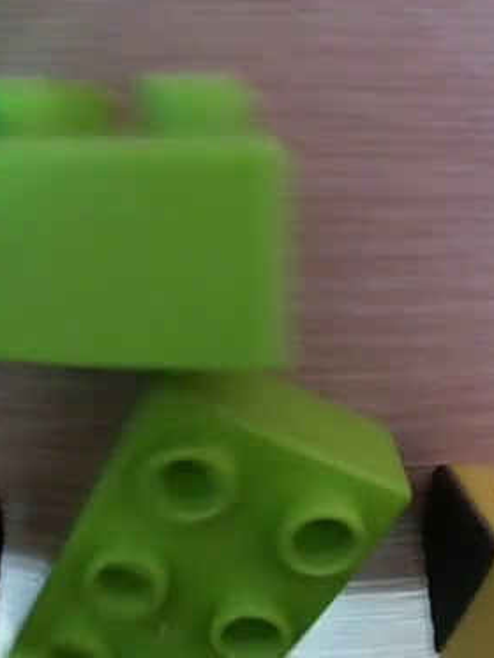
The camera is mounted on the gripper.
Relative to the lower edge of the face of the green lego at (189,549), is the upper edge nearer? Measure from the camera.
yes
